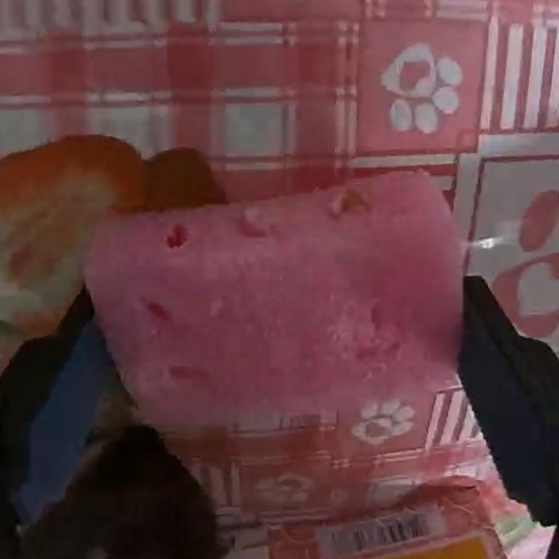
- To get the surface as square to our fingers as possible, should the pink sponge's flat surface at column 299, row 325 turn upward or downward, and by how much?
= Turn it downward by 3 degrees
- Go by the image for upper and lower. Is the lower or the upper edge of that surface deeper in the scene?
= The lower edge
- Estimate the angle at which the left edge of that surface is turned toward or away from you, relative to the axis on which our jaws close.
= Toward me by 5 degrees
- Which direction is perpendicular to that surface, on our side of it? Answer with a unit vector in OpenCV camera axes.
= [0.09, 0.44, -0.89]
